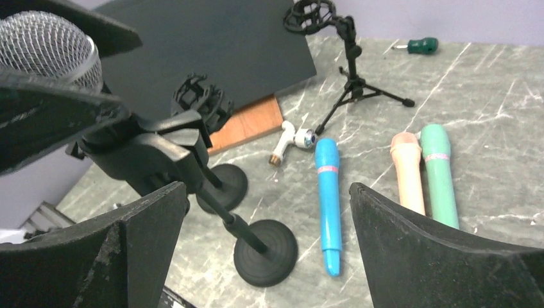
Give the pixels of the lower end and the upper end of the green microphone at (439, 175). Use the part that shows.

(445, 228) and (432, 124)

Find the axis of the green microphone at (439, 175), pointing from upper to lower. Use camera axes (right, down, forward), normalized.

(-0.16, 0.88, -0.45)

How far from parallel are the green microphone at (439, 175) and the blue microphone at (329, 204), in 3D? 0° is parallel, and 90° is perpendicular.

7°.

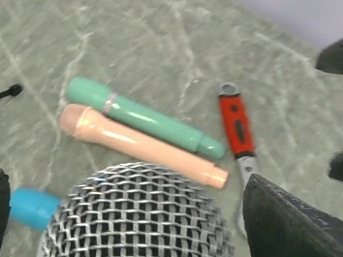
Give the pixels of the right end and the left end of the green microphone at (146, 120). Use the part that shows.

(223, 155) and (68, 84)

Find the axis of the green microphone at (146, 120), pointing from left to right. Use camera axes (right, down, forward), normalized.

(0.91, 0.42, -0.08)

